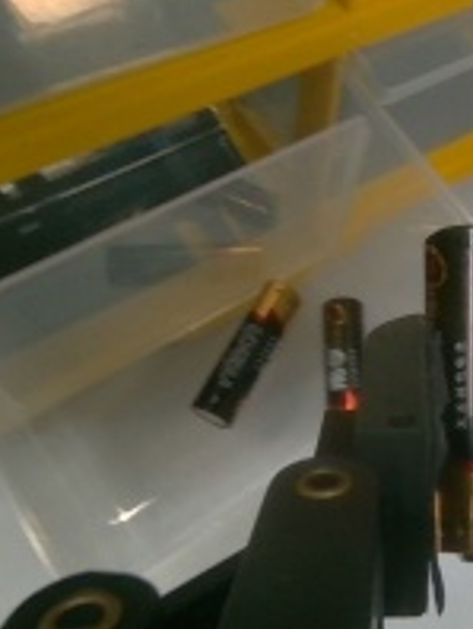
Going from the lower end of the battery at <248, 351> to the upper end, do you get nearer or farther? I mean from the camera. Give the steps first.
Ends: upper <288, 286>; lower <207, 419>
Axis, lower to upper (right, down, forward): [0.50, -0.81, 0.31]
Result: Farther
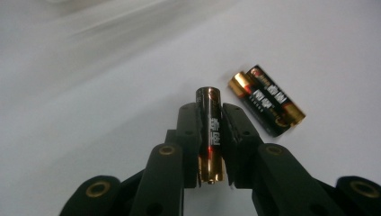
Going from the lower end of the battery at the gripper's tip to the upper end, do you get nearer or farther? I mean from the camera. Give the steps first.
Ends: upper <210, 87>; lower <210, 184>
Axis, lower to upper (right, down, forward): [0.03, -0.95, 0.31]
Result: Farther
